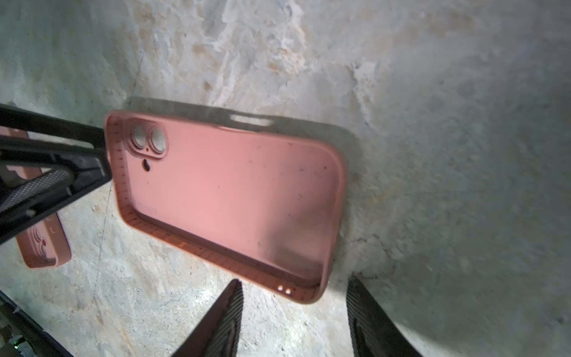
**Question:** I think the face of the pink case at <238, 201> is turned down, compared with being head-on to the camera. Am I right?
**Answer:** yes

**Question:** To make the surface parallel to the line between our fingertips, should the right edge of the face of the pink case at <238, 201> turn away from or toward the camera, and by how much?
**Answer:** turn it 22° away from the camera

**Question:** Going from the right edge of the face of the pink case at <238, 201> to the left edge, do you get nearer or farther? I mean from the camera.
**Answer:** farther

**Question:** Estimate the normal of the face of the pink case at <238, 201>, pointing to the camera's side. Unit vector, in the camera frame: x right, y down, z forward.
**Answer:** (-0.39, 0.22, -0.89)

